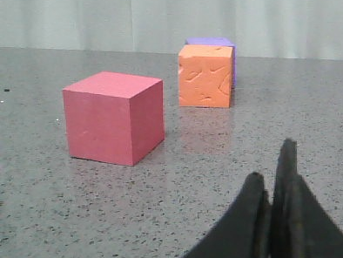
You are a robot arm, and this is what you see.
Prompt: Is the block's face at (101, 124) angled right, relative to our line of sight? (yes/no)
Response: No

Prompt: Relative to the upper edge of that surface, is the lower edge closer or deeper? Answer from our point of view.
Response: Deeper

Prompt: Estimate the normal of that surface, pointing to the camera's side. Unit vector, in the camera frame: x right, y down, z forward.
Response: [-0.42, 0.37, -0.83]

